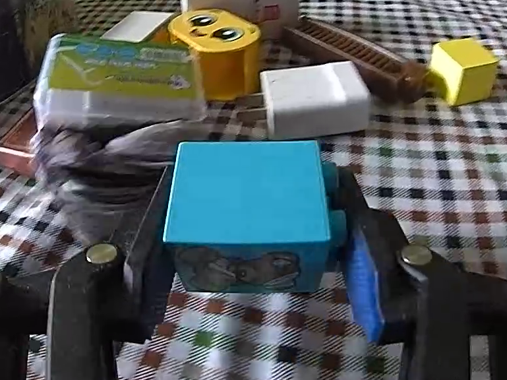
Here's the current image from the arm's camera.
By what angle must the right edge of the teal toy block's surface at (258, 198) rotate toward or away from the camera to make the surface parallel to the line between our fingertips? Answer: Turn it 2 deg away from the camera.
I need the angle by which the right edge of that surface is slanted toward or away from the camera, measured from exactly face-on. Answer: 2 deg toward.
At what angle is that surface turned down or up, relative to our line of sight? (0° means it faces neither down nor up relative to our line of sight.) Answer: 34 deg up.
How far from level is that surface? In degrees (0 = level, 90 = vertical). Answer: 6 deg.
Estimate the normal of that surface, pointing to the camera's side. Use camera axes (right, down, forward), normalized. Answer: (-0.04, -0.57, -0.82)
